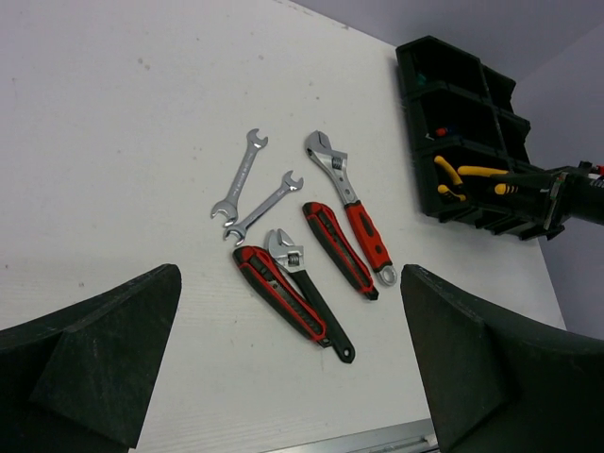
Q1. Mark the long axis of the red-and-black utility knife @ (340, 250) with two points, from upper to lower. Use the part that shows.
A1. (308, 201) and (373, 301)

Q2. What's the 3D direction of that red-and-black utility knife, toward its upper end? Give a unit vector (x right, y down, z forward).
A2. x=-0.55, y=-0.84, z=0.02

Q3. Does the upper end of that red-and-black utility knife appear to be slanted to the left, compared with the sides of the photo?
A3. yes

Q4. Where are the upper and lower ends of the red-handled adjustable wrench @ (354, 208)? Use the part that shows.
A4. (315, 131) and (392, 285)

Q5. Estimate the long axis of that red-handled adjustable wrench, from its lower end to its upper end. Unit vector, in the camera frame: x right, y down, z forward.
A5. x=-0.42, y=-0.89, z=0.16

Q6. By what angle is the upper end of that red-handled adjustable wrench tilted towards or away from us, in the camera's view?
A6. away from us by 9°

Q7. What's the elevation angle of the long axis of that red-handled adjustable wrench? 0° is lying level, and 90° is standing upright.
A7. 1°

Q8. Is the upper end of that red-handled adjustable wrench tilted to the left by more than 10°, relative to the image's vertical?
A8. yes

